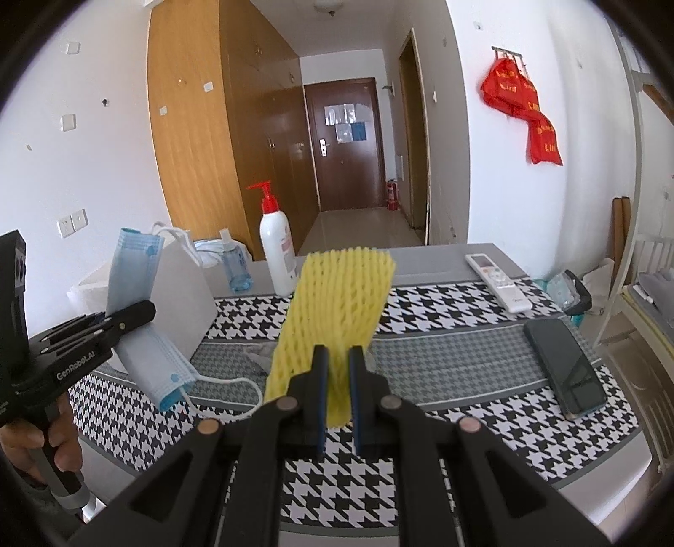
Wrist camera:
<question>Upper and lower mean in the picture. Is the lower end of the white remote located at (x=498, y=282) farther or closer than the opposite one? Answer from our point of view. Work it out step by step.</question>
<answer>Ends: lower (x=525, y=315); upper (x=469, y=250)
Axis, upper to lower (right, down, forward): (-0.04, 0.47, -0.88)
Result: closer</answer>
